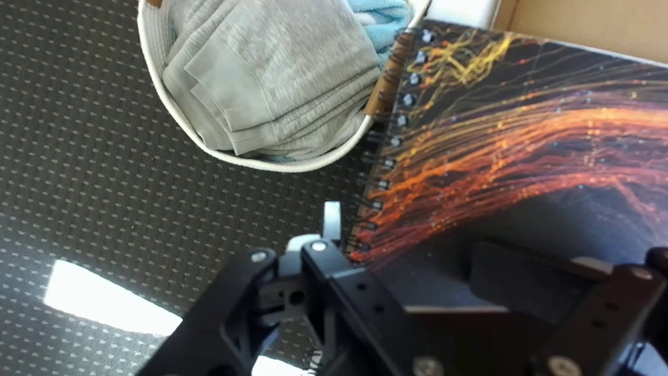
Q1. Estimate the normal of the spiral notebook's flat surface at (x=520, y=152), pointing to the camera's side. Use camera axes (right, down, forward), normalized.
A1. (-0.11, 0.01, -0.99)

